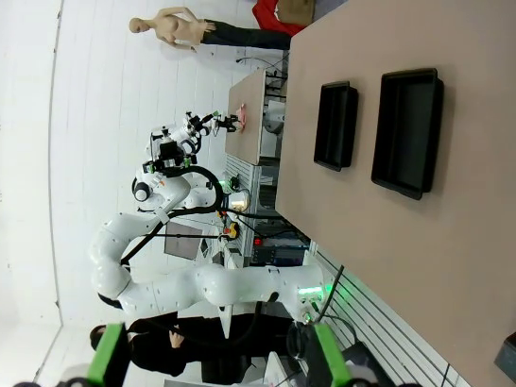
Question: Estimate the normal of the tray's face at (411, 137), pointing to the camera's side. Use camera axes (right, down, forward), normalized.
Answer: x=-0.96, y=-0.05, z=-0.28

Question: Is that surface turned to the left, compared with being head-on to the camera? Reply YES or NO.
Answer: YES

